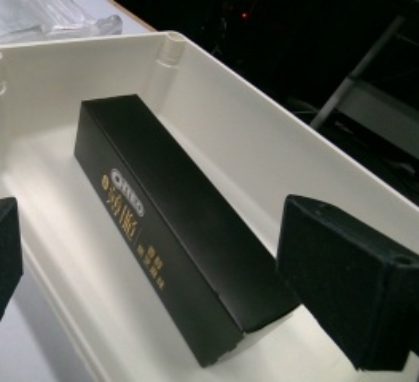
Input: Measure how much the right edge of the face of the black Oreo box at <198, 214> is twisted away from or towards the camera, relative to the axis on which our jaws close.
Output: 10° away.
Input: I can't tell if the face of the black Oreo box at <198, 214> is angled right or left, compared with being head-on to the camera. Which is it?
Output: Right.
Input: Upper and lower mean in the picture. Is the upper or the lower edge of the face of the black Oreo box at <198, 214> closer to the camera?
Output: Lower.
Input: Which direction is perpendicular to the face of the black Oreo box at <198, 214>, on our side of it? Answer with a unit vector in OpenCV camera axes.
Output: [0.36, -0.64, -0.67]
